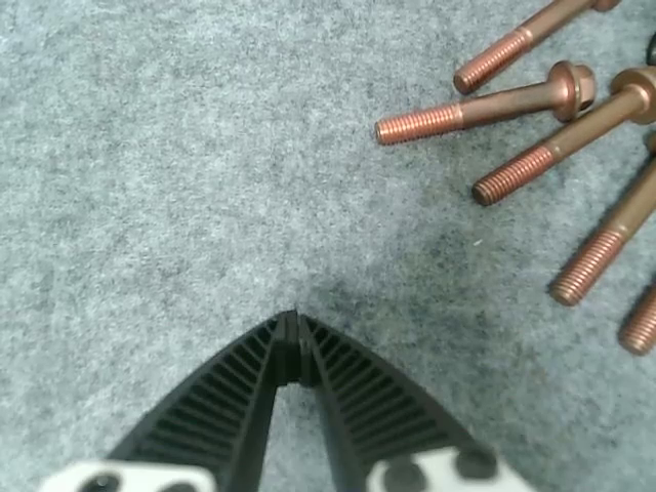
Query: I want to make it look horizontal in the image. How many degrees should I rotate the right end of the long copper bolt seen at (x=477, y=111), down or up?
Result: Turn it 13° down.
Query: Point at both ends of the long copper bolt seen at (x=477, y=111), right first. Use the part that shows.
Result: (x=595, y=85) and (x=376, y=134)
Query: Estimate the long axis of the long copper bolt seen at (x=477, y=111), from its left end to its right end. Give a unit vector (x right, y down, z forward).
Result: x=0.98, y=-0.20, z=-0.07
